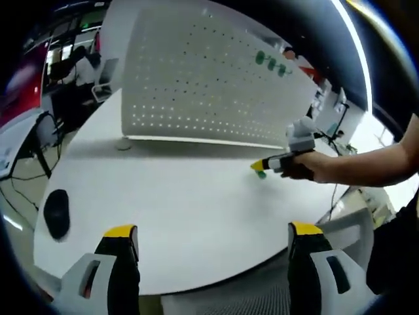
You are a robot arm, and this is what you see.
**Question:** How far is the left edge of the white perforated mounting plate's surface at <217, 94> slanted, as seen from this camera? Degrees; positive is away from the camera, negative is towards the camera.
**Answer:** -21

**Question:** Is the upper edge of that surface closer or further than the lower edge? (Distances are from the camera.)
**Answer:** closer

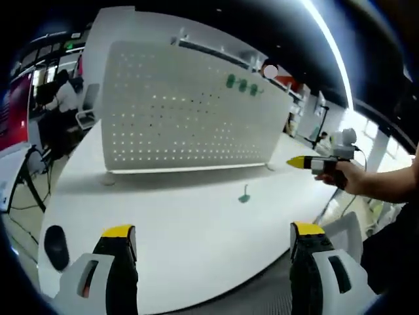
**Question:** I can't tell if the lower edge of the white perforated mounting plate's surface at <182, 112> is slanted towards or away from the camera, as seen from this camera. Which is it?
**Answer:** away

